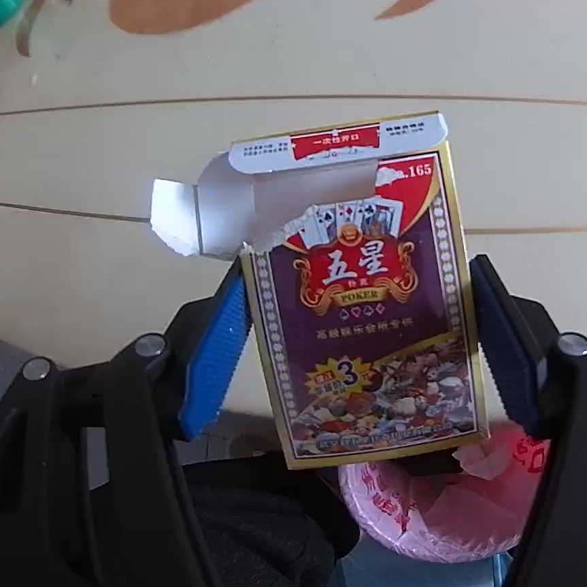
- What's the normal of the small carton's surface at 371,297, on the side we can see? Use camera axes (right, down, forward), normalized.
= x=-0.17, y=0.18, z=-0.97
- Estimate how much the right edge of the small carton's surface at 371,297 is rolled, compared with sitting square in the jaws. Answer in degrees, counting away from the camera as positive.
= -1
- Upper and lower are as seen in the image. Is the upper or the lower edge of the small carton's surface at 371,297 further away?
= Lower.
